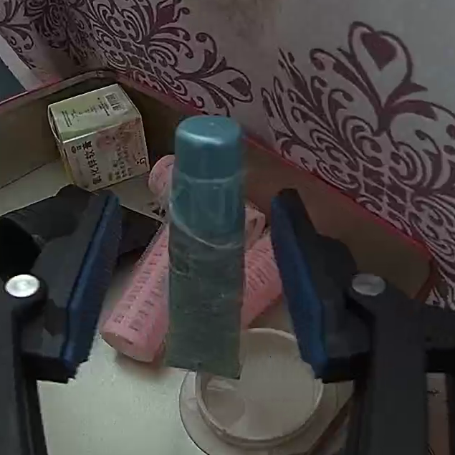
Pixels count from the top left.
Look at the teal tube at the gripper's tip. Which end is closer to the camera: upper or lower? The upper end
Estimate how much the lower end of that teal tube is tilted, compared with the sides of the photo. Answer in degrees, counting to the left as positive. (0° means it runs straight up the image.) 3
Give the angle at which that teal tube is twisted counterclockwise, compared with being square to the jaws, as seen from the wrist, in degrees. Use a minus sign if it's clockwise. -1
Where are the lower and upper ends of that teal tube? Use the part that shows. column 201, row 378 and column 214, row 115
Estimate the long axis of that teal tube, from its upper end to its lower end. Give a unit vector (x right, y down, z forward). (-0.05, 0.87, 0.49)
